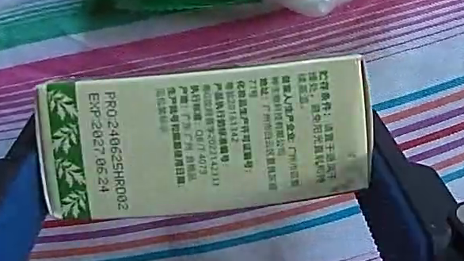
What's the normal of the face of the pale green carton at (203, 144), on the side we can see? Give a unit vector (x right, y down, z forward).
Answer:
x=0.07, y=0.17, z=-0.98
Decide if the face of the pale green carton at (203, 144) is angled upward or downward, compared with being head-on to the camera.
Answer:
Down.
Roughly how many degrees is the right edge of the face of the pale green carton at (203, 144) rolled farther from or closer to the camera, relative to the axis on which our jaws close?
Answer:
0 degrees.
